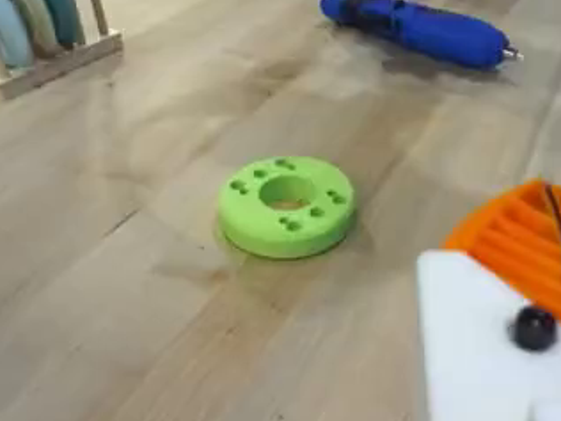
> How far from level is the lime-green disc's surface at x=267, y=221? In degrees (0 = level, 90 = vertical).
0 degrees.
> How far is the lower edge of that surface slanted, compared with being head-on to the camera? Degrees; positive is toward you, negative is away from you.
50
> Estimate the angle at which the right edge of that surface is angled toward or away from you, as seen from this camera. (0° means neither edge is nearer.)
Toward me by 7 degrees.
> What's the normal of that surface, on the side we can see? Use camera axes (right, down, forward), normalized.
(-0.06, -0.77, -0.64)
